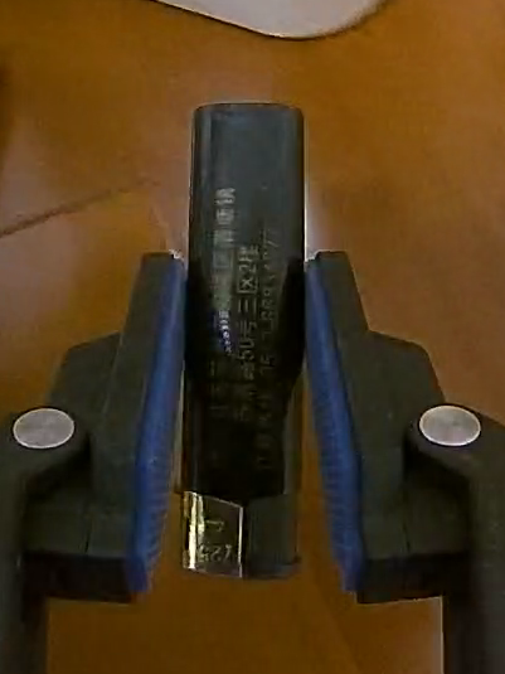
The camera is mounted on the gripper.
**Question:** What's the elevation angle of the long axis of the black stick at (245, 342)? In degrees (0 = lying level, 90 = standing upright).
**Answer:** 11 degrees

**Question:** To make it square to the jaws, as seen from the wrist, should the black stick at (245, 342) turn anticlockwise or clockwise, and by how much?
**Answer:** turn it anticlockwise by 1 degree

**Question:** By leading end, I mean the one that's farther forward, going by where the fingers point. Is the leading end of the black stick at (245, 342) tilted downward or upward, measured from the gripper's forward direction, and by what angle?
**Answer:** upward by 57 degrees

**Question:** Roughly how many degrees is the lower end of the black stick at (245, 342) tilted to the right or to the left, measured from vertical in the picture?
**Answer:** to the left by 1 degree

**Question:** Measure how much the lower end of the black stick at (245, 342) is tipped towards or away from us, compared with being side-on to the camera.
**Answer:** away from us by 1 degree

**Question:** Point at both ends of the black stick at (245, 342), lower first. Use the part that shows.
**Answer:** (239, 578) and (250, 102)

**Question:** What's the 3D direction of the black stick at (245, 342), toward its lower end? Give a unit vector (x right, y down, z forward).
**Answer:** x=-0.02, y=1.00, z=0.01

